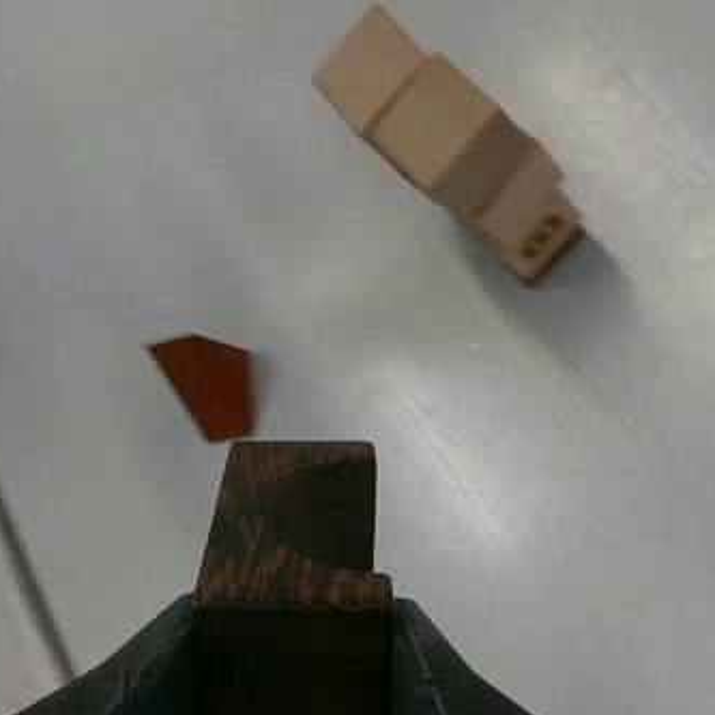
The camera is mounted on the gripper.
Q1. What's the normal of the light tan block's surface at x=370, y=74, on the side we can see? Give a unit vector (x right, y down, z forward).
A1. x=-0.47, y=-0.25, z=-0.85

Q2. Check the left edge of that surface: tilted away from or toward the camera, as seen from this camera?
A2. away from the camera

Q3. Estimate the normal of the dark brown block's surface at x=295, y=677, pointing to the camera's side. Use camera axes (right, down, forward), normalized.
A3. x=0.02, y=0.31, z=-0.95

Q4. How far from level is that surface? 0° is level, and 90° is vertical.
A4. 40°

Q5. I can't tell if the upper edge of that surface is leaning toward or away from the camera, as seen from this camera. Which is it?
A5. toward the camera

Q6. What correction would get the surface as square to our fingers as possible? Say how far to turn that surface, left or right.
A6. 0°

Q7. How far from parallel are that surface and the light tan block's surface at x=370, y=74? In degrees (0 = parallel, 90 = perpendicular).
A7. 44°

